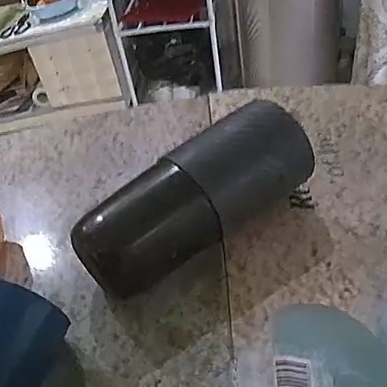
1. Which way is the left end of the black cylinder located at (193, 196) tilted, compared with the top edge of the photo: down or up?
down
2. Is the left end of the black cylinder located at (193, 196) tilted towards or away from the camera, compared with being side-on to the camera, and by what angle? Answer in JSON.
{"direction": "towards", "degrees": 19}
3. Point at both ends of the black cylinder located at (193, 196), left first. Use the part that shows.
(91, 274) and (299, 124)
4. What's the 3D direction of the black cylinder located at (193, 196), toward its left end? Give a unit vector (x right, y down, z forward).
[-0.77, 0.56, -0.31]
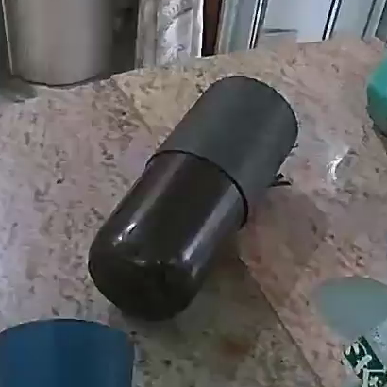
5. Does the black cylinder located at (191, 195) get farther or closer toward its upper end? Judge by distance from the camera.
farther
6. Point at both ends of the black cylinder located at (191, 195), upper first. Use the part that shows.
(265, 83) and (119, 309)
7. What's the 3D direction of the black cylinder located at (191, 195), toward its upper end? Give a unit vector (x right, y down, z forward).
[0.44, -0.69, 0.58]
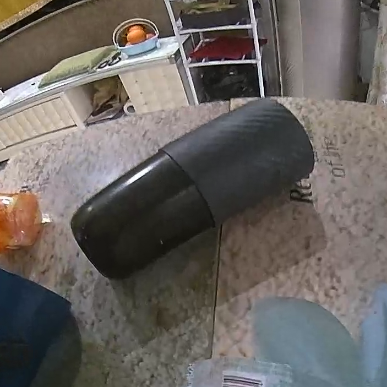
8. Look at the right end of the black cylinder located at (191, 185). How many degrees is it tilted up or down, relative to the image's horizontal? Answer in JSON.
{"direction": "up", "degrees": 32}
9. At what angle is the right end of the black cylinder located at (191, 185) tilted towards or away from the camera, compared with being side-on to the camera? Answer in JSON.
{"direction": "away", "degrees": 12}
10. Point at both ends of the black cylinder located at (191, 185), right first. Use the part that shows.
(301, 125) and (88, 258)
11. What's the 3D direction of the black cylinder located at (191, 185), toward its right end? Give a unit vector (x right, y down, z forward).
[0.82, -0.55, 0.17]
